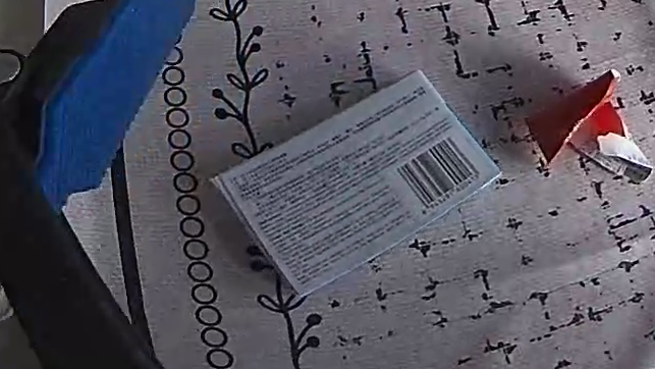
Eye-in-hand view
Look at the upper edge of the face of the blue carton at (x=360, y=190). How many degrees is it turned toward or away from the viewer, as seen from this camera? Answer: 9 degrees away.
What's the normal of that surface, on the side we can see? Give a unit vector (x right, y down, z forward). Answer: [0.01, -0.16, -0.99]
